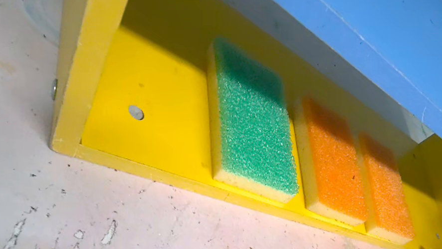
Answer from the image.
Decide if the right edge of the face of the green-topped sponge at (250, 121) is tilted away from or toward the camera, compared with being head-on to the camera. Away
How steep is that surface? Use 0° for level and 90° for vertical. 2°
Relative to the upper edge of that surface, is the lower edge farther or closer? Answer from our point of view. Closer
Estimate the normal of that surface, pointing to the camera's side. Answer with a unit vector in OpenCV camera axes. (0.49, -0.58, -0.65)
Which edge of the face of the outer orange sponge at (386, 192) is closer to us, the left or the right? Left
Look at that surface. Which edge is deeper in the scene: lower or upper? Upper
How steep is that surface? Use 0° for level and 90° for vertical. 0°
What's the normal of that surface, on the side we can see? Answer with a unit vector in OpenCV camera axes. (0.52, -0.58, -0.63)
